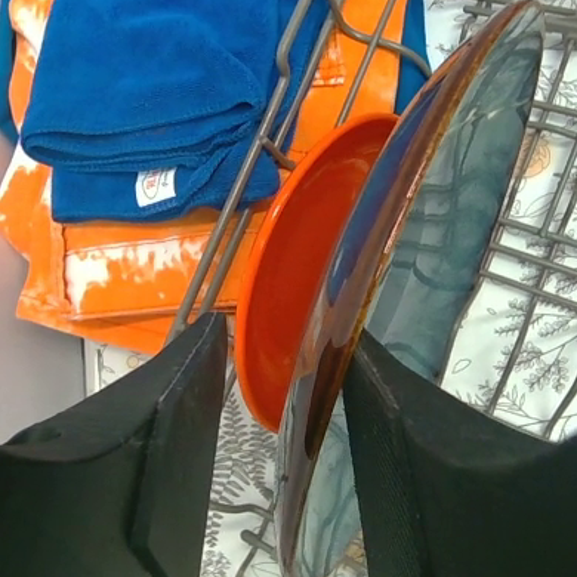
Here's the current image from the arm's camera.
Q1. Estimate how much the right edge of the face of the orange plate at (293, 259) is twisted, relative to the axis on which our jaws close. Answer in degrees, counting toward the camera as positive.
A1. -46

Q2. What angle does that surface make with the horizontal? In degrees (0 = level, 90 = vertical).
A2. 72 degrees.

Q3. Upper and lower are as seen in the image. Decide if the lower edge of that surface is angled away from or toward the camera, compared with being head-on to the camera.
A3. Away.

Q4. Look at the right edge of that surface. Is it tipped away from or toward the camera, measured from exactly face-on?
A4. Away.

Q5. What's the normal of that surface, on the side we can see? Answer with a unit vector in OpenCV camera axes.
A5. [0.72, 0.32, -0.61]

